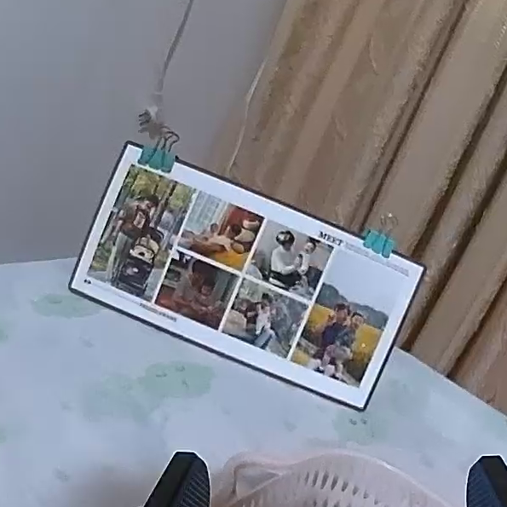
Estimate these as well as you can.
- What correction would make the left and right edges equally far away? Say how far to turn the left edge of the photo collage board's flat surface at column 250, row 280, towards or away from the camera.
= turn it 2° towards the camera
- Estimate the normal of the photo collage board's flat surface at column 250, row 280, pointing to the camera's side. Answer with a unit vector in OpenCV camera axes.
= (-0.04, -0.03, -1.00)
